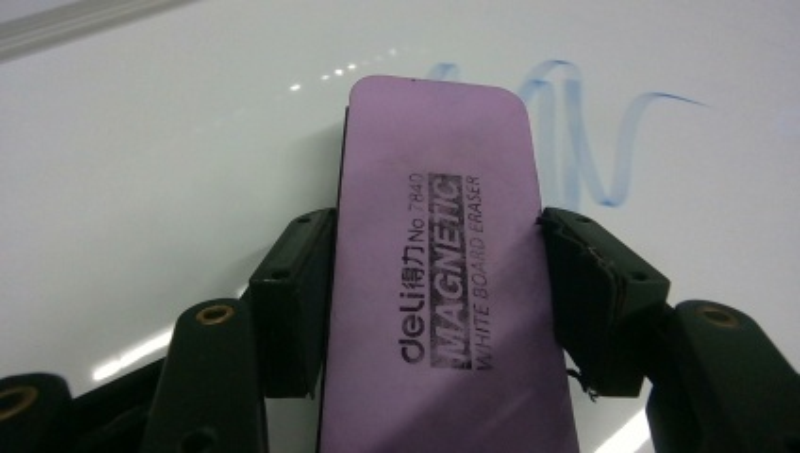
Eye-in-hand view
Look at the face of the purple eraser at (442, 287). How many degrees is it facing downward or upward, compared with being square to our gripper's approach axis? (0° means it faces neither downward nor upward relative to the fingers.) 41° up
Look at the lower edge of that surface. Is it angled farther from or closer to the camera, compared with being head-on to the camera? closer
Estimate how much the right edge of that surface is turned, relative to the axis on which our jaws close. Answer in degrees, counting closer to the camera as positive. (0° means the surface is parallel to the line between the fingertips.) -6
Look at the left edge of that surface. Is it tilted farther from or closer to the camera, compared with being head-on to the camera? closer
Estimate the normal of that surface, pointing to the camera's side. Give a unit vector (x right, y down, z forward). (0.10, -0.40, -0.91)
